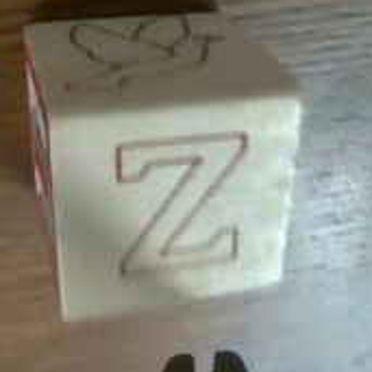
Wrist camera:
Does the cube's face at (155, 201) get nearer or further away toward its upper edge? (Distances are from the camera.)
Nearer.
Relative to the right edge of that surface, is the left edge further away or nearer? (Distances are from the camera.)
Nearer.
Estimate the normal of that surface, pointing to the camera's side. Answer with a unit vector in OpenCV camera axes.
(0.26, 0.51, -0.82)
